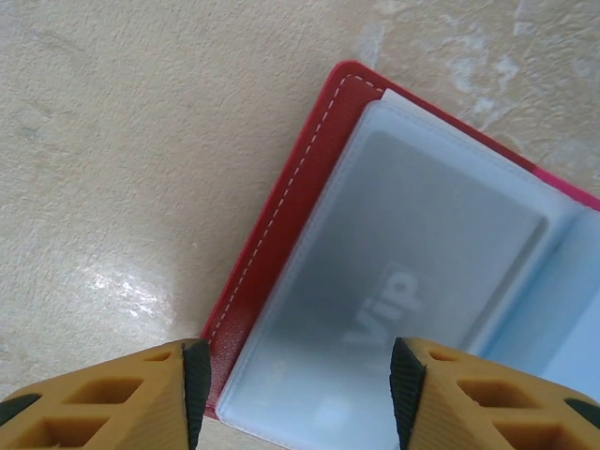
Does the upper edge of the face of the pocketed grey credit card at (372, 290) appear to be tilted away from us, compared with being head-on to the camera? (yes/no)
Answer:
No
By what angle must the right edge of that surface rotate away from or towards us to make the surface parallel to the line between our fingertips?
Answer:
Turn it towards us by 2°
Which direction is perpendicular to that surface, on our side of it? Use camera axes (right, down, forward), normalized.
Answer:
x=0.03, y=0.22, z=-0.97
